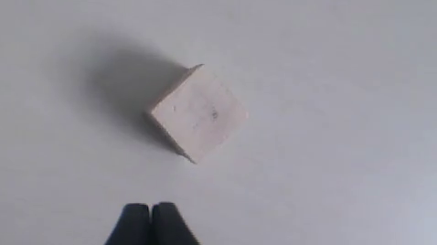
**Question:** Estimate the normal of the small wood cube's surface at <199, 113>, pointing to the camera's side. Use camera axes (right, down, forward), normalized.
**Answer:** (0.30, 0.03, -0.95)

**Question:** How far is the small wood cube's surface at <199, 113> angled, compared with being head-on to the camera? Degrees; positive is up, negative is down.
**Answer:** -1

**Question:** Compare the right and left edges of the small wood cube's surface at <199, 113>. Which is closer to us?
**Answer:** Left.

